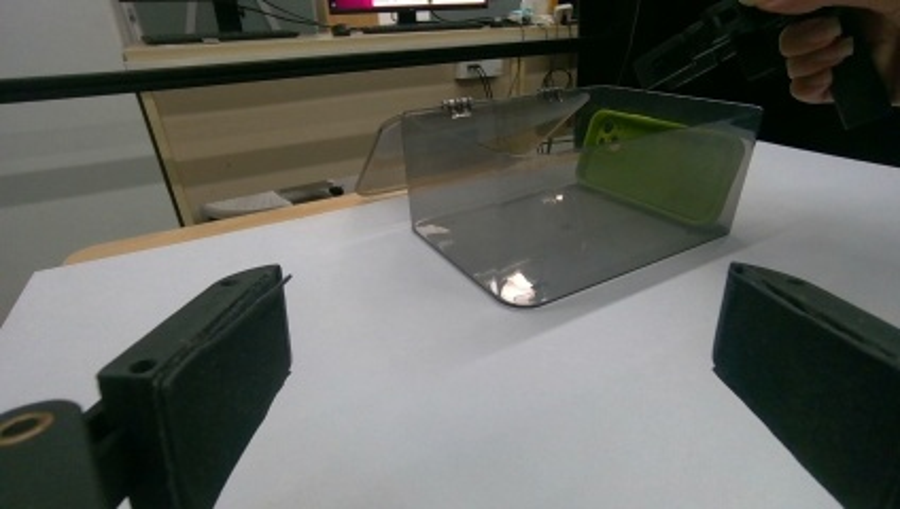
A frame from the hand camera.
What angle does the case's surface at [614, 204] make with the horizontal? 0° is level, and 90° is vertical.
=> 90°.
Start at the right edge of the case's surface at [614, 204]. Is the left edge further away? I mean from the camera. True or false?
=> False.
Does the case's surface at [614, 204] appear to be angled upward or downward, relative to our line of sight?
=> Down.
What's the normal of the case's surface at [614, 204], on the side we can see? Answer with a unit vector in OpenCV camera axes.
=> x=0.47, y=0.39, z=-0.80
